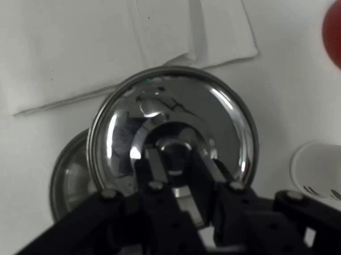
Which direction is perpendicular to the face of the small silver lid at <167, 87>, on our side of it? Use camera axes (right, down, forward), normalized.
(0.16, -0.04, -0.99)

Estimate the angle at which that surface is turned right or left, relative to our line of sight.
Right by 9 degrees.

